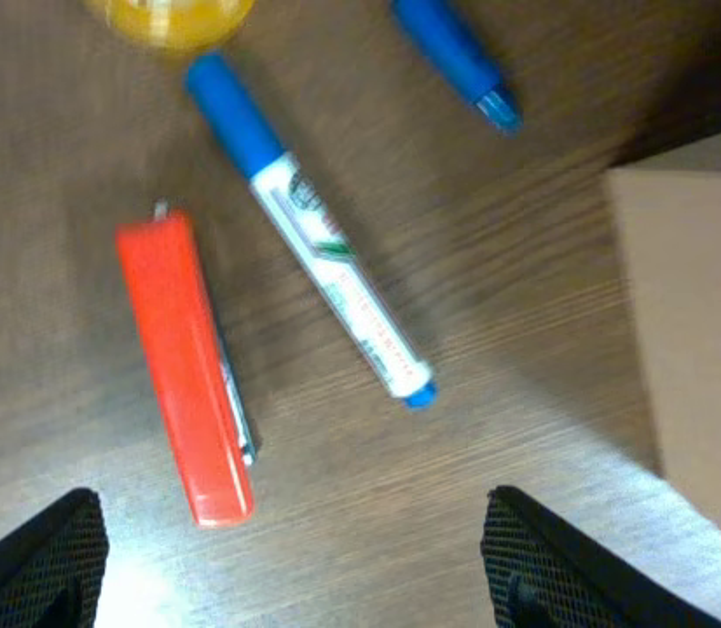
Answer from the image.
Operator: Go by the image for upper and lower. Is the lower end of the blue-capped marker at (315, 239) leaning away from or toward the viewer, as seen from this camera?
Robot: Away.
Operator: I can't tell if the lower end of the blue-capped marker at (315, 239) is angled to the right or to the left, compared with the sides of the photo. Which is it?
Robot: Right.
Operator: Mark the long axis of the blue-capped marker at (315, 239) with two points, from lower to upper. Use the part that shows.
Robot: (425, 407) and (196, 60)
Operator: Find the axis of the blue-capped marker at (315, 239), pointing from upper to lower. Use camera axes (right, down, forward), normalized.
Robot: [0.53, 0.80, 0.28]
